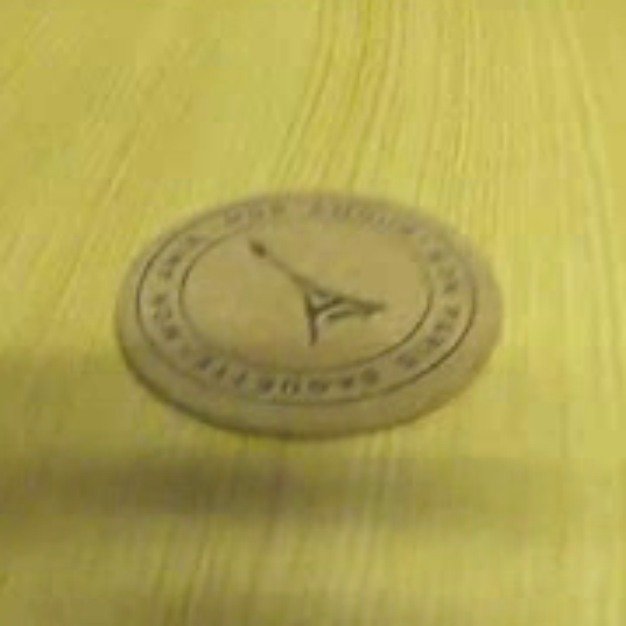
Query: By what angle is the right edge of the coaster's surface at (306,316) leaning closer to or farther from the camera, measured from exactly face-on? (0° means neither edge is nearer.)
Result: Closer by 1°
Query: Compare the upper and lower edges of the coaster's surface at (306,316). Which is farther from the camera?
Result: Upper
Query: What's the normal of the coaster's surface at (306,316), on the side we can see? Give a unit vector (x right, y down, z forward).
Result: (-0.01, -0.74, -0.67)
